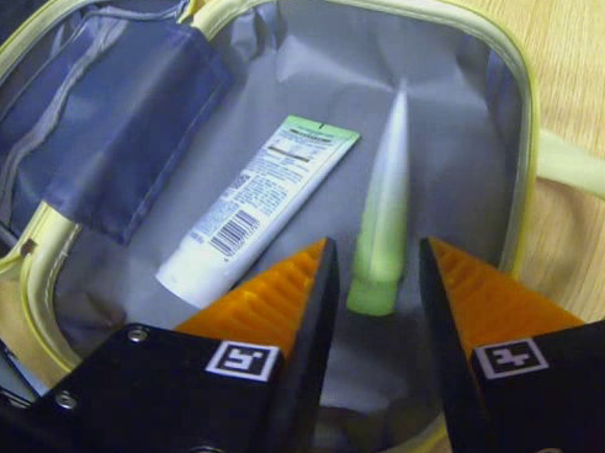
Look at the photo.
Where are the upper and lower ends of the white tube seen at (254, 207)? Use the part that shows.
(331, 116) and (180, 298)
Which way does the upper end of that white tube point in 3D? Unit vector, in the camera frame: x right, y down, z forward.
x=0.54, y=-0.82, z=0.19
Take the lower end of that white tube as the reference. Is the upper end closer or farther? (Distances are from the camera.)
farther
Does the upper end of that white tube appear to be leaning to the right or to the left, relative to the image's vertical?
right
